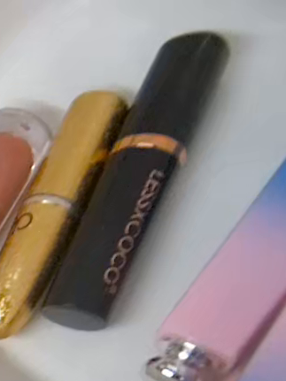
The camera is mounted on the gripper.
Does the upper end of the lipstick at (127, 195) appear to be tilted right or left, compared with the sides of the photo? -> Right.
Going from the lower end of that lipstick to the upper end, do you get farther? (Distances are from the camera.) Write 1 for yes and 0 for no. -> 1
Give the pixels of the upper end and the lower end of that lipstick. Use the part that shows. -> (207, 32) and (63, 325)
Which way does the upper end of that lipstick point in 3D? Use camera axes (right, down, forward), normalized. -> x=0.31, y=-0.83, z=0.47
